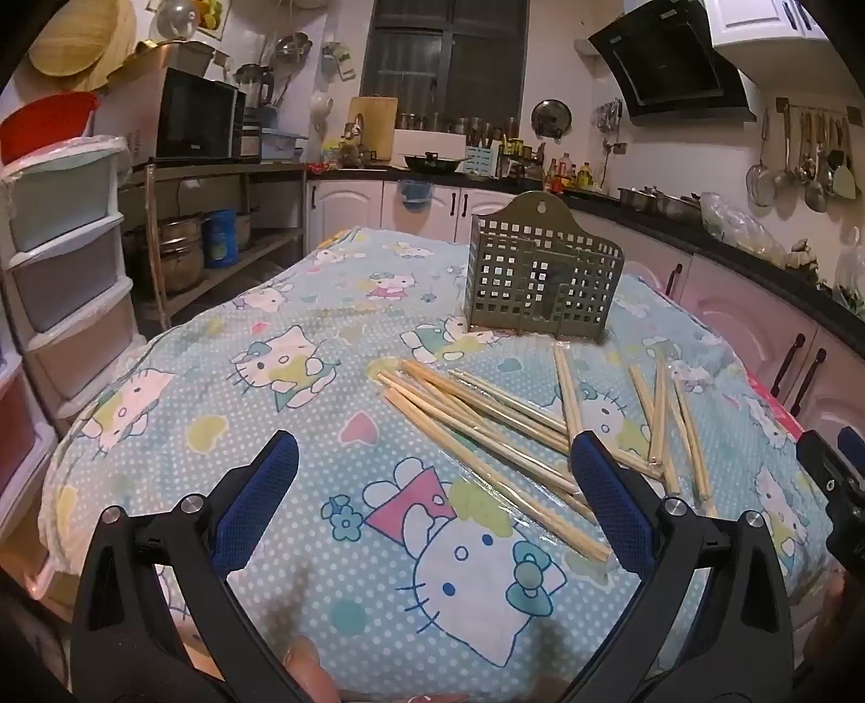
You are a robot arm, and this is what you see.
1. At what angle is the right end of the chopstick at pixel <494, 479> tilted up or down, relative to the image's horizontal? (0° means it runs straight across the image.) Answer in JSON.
{"direction": "down", "degrees": 38}
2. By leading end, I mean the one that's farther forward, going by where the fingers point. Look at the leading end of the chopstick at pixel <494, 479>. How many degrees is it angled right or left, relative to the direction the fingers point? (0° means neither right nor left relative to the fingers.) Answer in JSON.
{"direction": "left", "degrees": 43}
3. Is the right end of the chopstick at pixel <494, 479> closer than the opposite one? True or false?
true
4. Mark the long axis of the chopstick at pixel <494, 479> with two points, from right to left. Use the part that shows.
<606, 560> and <386, 390>
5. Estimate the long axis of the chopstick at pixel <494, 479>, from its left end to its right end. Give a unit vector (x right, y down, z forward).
[0.67, 0.43, -0.61]
